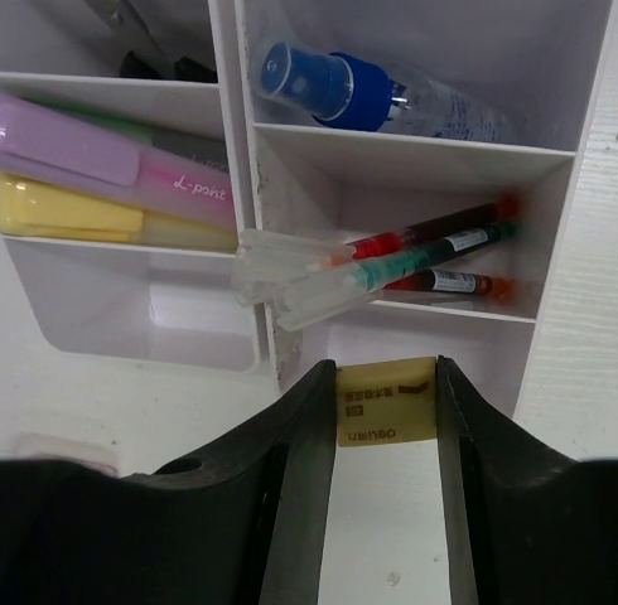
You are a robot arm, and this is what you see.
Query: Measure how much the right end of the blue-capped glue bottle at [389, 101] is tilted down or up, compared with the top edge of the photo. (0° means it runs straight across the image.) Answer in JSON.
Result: {"direction": "down", "degrees": 13}
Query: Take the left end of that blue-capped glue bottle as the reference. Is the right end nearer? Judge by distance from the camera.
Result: Nope
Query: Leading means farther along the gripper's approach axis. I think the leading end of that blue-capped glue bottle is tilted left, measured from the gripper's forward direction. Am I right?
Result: Nope
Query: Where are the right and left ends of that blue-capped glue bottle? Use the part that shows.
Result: [520, 131] and [249, 70]
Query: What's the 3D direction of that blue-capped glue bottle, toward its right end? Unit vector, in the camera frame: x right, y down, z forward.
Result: [0.79, -0.14, 0.60]
